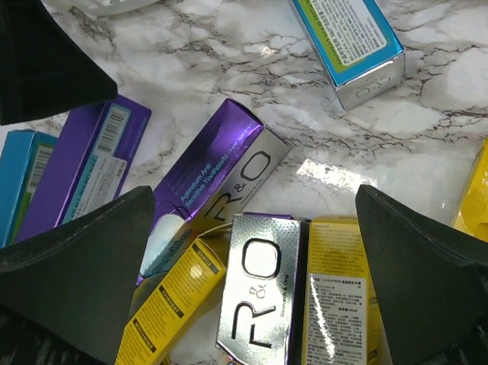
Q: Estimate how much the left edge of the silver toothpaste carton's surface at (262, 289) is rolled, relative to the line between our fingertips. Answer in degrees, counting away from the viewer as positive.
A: 21
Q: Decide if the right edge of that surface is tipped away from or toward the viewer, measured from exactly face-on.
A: toward the viewer
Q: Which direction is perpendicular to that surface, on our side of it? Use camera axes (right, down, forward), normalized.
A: x=-0.42, y=-0.16, z=-0.89
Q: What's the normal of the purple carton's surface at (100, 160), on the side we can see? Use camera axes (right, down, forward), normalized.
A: x=0.79, y=0.28, z=-0.54
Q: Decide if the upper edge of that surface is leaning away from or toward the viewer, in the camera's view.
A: toward the viewer
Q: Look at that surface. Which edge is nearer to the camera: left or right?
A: the left edge
